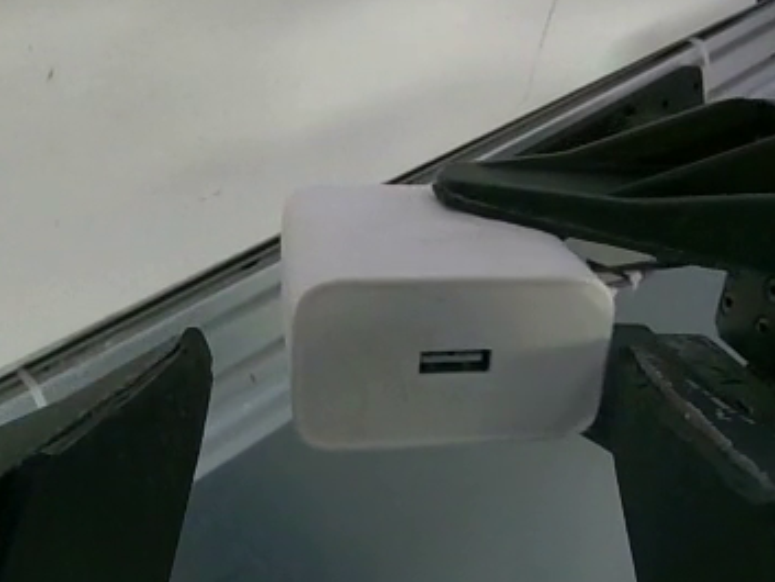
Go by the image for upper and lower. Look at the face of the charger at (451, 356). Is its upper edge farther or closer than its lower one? Closer.
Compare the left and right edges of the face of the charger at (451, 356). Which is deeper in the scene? Right.
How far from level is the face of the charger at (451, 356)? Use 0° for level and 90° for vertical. 29°.
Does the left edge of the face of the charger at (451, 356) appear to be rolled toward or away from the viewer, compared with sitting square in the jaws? Toward.
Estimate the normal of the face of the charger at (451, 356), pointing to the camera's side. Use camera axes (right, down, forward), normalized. (0.15, 0.38, -0.91)
